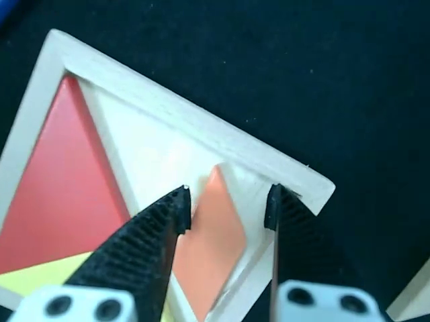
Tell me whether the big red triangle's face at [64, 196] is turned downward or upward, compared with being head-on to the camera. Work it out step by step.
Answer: Normal (right, down, forward): (0.04, 0.29, -0.96)
Result: Downward.
